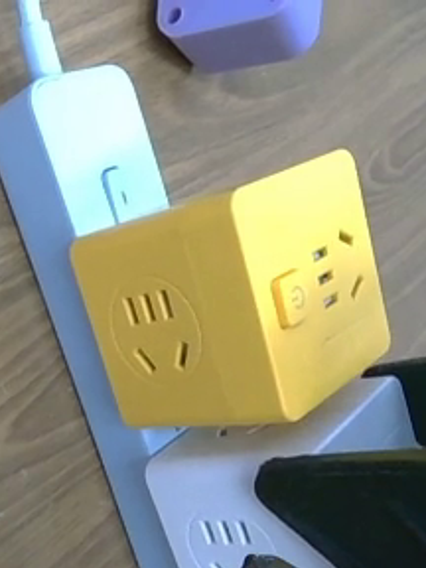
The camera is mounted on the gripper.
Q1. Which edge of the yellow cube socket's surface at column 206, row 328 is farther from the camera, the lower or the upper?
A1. lower

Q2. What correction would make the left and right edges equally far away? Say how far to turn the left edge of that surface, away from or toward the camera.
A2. turn it 35 degrees toward the camera

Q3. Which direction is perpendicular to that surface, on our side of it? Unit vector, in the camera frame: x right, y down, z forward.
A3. [-0.54, 0.25, -0.80]

